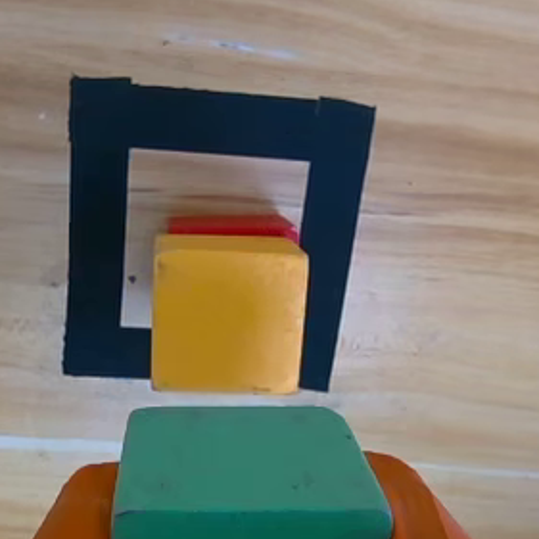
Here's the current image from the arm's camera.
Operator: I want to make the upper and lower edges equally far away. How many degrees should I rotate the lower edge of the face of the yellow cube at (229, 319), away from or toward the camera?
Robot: turn it toward the camera by 11 degrees
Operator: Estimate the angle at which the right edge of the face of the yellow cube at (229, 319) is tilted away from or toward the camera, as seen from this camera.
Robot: away from the camera by 3 degrees
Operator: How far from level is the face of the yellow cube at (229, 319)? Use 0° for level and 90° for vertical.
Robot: 2 degrees
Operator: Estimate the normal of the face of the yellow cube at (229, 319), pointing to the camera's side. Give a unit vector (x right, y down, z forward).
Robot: x=0.11, y=0.14, z=-0.98
